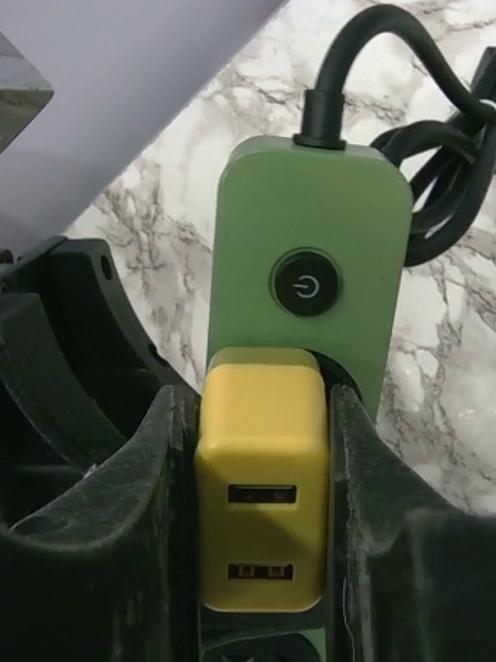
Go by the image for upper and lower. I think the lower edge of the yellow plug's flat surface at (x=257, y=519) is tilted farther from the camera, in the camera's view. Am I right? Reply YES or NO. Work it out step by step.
Normal (right, down, forward): (-0.07, 0.35, -0.93)
Result: YES
